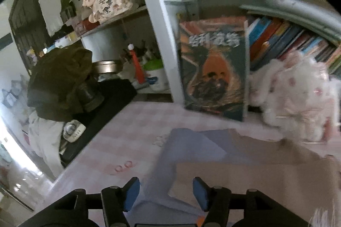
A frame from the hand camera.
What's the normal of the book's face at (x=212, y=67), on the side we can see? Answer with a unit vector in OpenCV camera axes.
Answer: (-0.65, 0.30, -0.70)
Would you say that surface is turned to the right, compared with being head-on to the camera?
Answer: No.
